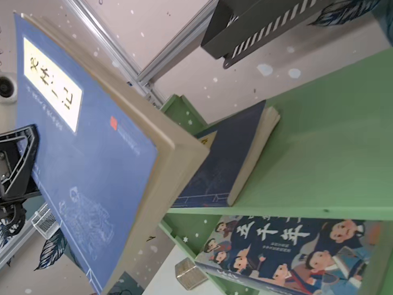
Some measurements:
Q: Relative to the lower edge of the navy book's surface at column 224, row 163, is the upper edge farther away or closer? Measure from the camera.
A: Farther away.
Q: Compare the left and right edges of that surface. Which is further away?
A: The left edge.
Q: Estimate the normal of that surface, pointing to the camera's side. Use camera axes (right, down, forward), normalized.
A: x=-0.69, y=-0.60, z=-0.40
